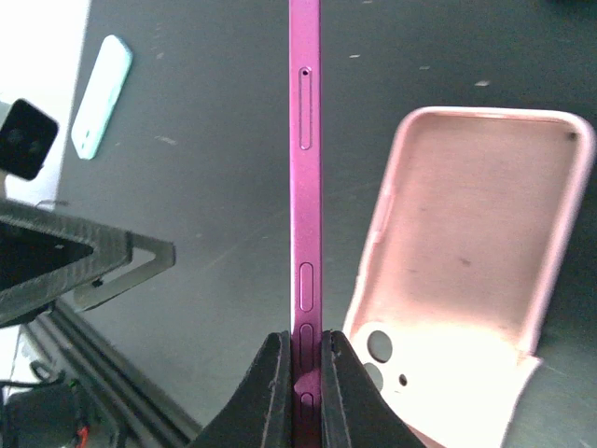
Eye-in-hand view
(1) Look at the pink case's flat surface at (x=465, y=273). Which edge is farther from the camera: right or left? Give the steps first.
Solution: Normal (right, down, forward): [-0.64, -0.12, -0.76]
Result: The left edge
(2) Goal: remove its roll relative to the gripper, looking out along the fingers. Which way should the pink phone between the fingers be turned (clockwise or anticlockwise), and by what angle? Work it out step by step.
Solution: Ends: upper (x=306, y=0); lower (x=305, y=447)
Axis, lower to upper (right, down, forward): [0.00, -1.00, 0.01]
Fingers: [0.01, -0.43, 0.90]
Result: 0 deg
